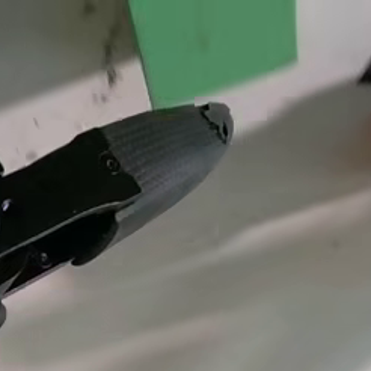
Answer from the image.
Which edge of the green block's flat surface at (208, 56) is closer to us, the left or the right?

the left edge

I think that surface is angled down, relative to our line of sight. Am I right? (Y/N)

Y

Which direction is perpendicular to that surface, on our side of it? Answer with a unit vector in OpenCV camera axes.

(0.25, 0.52, -0.82)

